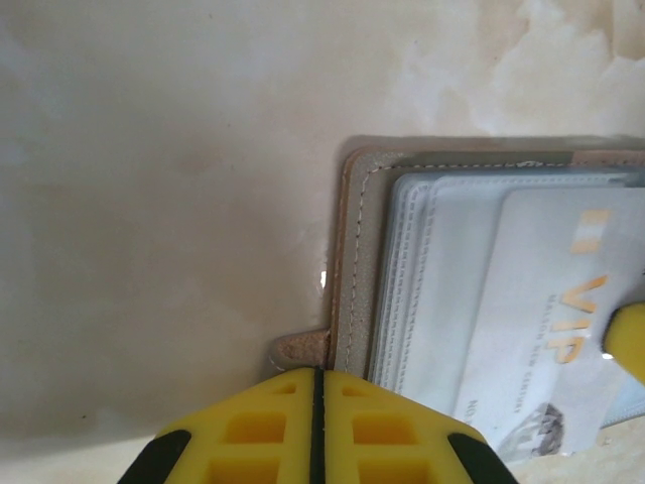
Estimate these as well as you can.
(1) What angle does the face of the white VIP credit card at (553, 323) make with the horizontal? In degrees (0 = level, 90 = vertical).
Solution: 2°
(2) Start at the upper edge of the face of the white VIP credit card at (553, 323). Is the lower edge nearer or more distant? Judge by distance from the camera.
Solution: more distant
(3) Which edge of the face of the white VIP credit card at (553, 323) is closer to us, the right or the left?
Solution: left
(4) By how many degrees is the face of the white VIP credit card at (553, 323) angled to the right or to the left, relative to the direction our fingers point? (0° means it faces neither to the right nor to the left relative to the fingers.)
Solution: right by 18°
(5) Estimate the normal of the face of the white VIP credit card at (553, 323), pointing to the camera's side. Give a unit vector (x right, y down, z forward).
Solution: [0.31, 0.37, -0.88]
